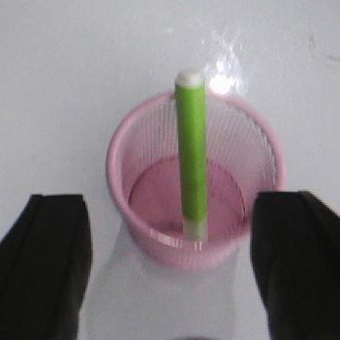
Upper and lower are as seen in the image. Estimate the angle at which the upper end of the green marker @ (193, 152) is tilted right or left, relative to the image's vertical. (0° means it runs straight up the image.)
2° left
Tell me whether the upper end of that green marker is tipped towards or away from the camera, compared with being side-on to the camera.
Towards the camera
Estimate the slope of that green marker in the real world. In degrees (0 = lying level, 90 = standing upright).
63°
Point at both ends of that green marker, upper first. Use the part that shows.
(190, 69) and (196, 240)
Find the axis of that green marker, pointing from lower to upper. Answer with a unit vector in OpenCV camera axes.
(-0.05, -0.72, -0.69)
